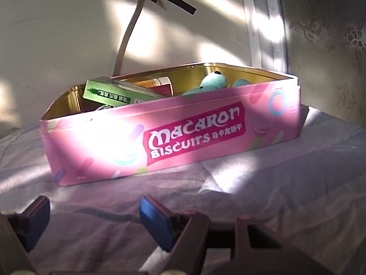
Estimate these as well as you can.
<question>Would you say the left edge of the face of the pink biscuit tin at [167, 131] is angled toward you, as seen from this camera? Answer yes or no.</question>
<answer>yes</answer>
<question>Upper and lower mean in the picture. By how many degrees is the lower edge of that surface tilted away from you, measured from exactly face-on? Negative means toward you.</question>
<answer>18</answer>
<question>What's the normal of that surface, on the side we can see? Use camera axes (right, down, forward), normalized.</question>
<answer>x=0.29, y=0.32, z=-0.90</answer>
